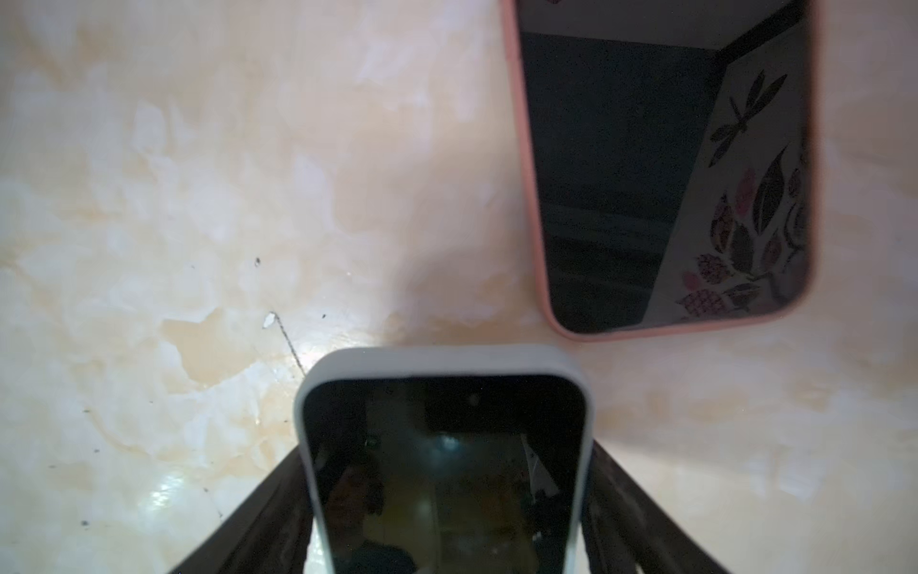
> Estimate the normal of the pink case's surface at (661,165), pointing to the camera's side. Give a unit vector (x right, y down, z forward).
[-0.10, 0.21, -0.97]
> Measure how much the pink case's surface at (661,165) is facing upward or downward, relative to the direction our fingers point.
Up by 17°.
